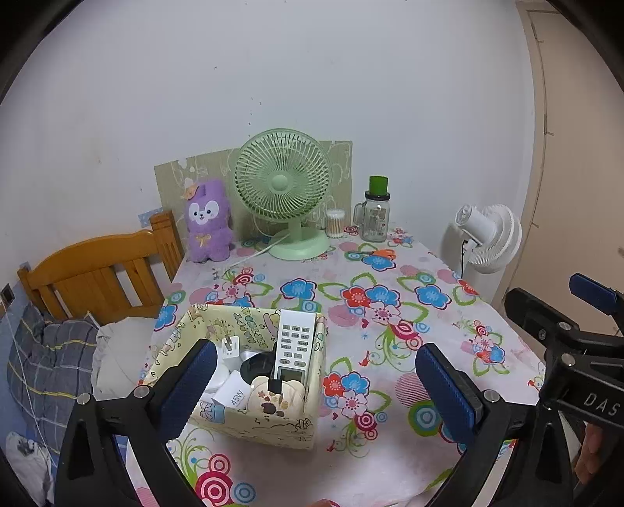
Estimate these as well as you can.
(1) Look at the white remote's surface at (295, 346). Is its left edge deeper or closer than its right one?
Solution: Deeper
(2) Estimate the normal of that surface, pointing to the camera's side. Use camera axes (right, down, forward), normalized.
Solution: [-0.11, -0.18, -0.98]
